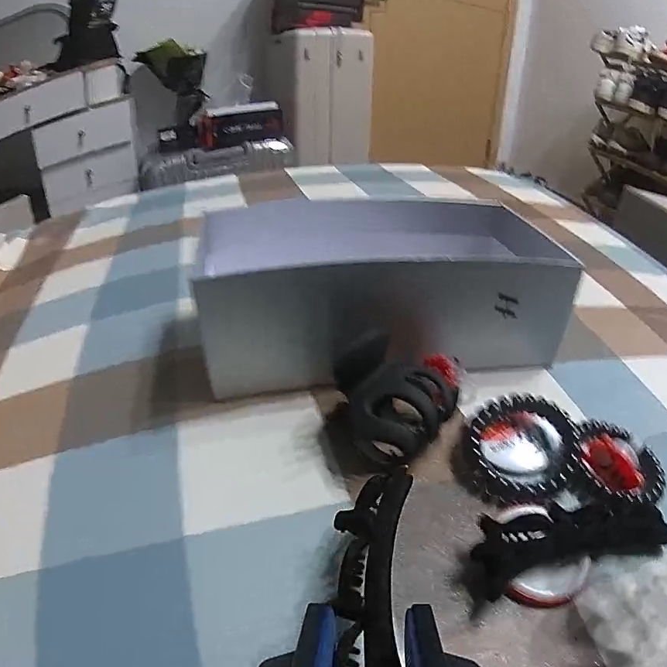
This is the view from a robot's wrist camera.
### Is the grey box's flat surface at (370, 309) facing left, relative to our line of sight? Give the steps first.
Normal (right, down, forward): x=0.19, y=0.51, z=-0.84
Result: no

